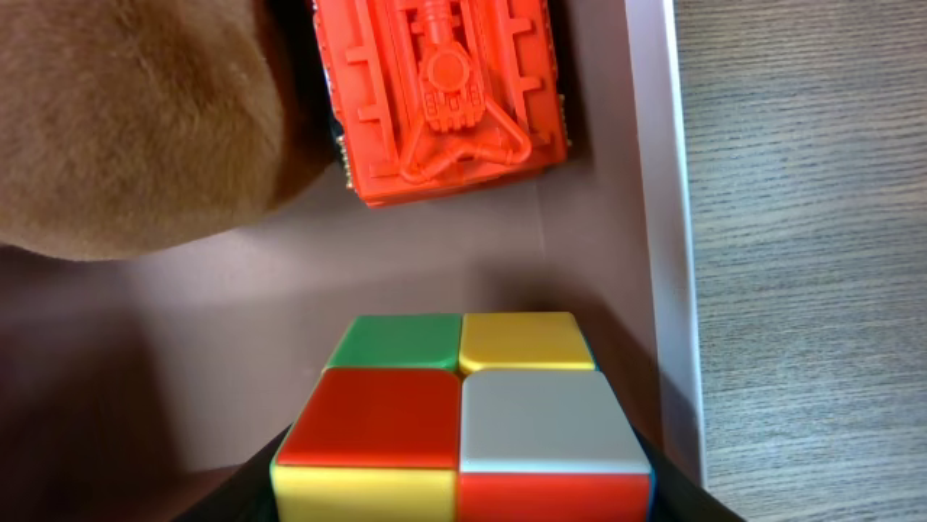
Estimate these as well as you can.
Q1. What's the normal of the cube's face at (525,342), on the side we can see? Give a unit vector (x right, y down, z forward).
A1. x=0.01, y=-0.94, z=-0.35

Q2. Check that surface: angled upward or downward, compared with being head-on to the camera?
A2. up

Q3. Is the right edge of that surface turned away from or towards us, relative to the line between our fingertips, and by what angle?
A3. 0°

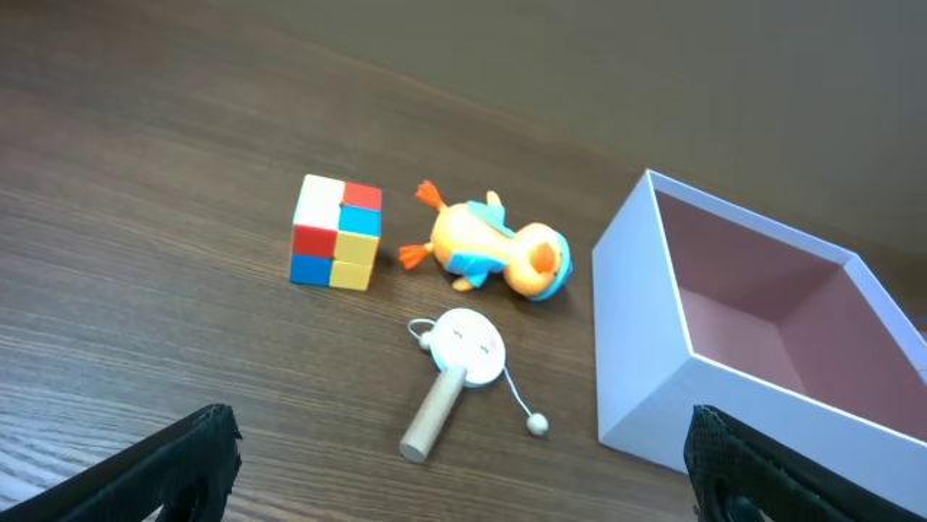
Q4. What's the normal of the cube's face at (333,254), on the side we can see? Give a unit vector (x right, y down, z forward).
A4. x=0.09, y=0.72, z=-0.69

